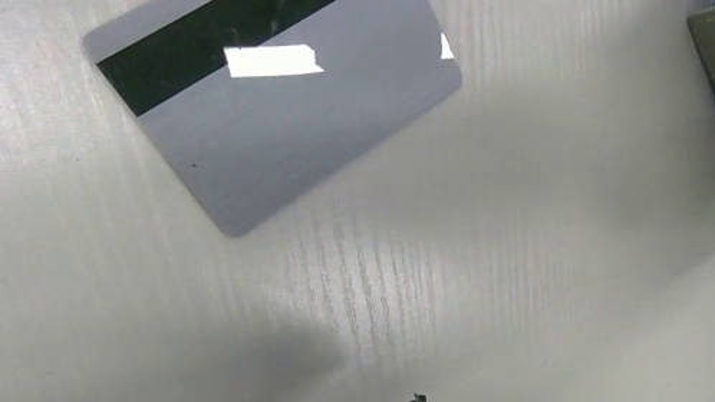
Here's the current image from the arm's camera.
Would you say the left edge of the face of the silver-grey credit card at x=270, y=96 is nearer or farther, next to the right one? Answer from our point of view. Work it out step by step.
Normal (right, down, forward): x=0.36, y=0.03, z=-0.93
Result: nearer
